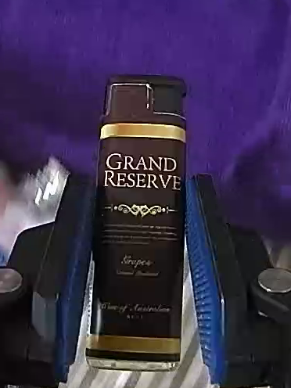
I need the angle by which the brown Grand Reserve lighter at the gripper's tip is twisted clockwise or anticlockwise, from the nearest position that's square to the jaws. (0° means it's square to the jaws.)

Clockwise by 2 degrees.

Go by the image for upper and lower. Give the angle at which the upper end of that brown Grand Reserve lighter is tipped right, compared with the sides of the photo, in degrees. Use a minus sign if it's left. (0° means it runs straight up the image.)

1

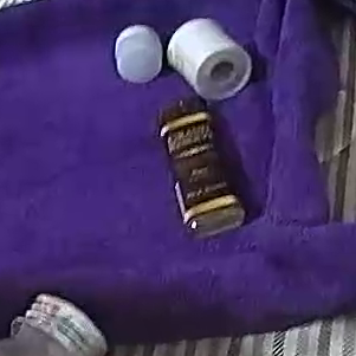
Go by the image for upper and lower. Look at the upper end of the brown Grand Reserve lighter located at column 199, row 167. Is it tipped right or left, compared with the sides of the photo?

Left.

